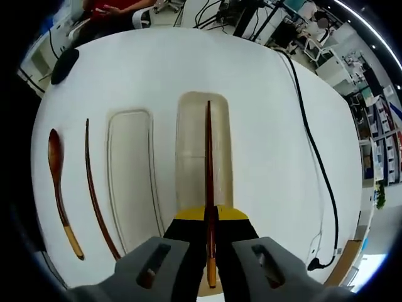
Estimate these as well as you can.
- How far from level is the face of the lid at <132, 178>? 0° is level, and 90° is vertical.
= 0 degrees
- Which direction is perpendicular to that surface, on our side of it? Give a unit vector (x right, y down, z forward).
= (0.18, -0.19, -0.97)
